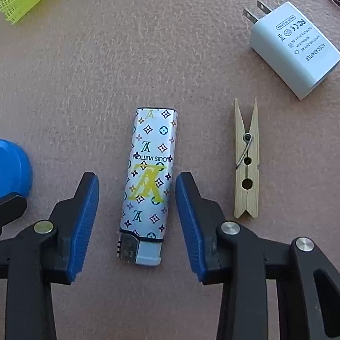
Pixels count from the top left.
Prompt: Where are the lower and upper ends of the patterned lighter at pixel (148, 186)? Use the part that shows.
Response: (136, 265) and (158, 107)

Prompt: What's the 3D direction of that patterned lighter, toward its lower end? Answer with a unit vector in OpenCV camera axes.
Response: (-0.11, 0.99, -0.10)

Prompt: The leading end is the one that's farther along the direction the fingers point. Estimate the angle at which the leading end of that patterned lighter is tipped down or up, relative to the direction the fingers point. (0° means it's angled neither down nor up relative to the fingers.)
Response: 58° up.

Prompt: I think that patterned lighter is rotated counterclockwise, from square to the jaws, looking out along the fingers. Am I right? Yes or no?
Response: No.

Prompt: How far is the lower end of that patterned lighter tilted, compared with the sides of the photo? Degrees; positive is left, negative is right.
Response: 8

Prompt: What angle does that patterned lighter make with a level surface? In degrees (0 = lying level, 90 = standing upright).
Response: 0°.

